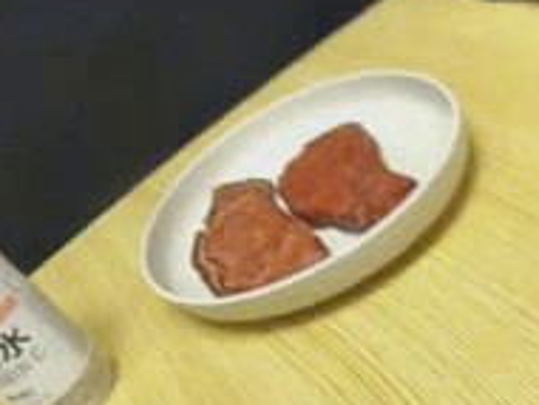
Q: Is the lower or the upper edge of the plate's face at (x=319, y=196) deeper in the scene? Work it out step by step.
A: Normal (right, down, forward): (-0.54, -0.66, -0.53)
Result: Upper.
